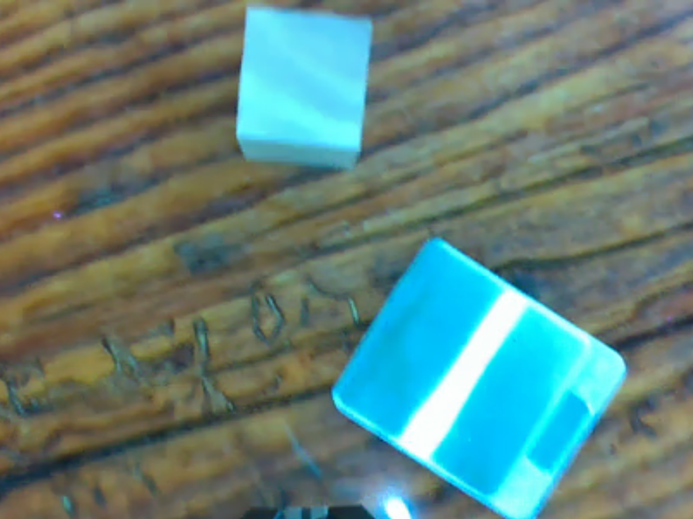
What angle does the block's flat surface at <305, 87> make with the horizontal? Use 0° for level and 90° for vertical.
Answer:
0°
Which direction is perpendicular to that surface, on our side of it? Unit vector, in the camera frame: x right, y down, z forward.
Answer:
(0.06, -0.04, -1.00)
